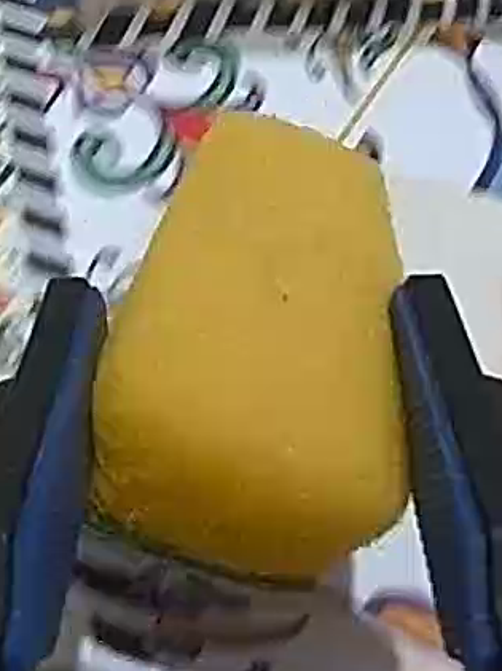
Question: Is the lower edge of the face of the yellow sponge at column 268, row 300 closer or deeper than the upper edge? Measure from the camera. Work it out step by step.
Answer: Normal (right, down, forward): x=0.18, y=-0.65, z=-0.74
Result: Closer.

